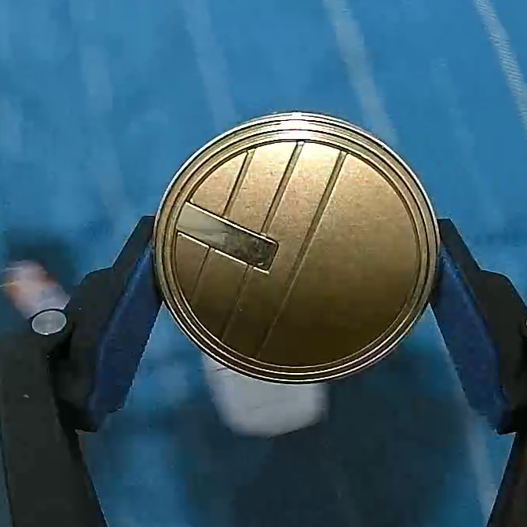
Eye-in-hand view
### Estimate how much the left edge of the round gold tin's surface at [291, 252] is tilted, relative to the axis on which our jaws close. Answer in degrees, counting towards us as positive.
-3

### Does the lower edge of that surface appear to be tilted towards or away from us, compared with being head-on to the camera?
away from us

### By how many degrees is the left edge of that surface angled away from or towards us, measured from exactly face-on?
3 deg away from us

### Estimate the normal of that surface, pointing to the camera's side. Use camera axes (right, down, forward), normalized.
(-0.12, 0.21, -0.97)

